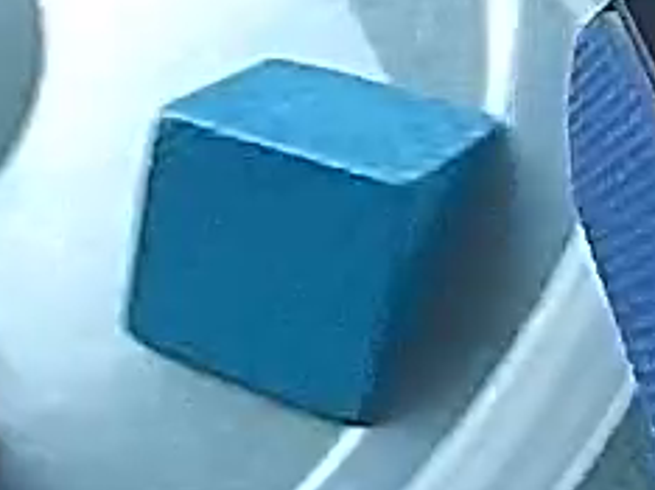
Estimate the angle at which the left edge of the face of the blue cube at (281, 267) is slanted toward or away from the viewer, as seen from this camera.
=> 25° away
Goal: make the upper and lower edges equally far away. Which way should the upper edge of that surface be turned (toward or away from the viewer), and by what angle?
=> turn it 18° away from the viewer
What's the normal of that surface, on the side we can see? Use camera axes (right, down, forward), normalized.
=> (-0.37, 0.27, -0.89)
